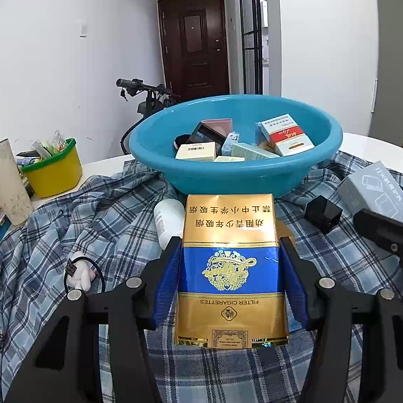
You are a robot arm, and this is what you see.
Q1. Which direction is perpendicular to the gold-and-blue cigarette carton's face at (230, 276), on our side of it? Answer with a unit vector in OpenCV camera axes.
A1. x=-0.12, y=-0.52, z=-0.84

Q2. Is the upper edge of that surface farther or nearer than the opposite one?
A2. Farther.

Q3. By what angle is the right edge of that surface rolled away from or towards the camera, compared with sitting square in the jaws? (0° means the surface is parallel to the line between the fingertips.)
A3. 1° towards the camera.

